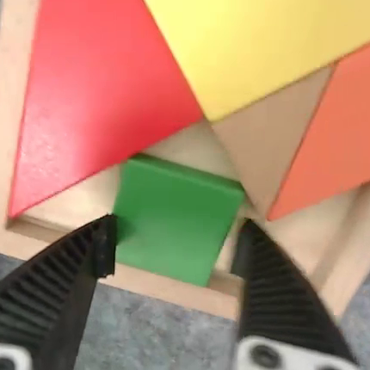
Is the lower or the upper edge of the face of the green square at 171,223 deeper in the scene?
the lower edge
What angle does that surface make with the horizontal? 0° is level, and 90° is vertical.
2°
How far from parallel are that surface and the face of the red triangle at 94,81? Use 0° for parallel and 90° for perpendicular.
3°
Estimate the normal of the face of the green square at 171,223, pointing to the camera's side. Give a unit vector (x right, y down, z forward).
(0.03, 0.40, -0.92)
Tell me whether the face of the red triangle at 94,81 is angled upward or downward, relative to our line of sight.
downward
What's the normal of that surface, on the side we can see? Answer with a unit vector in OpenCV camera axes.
(0.07, 0.40, -0.91)
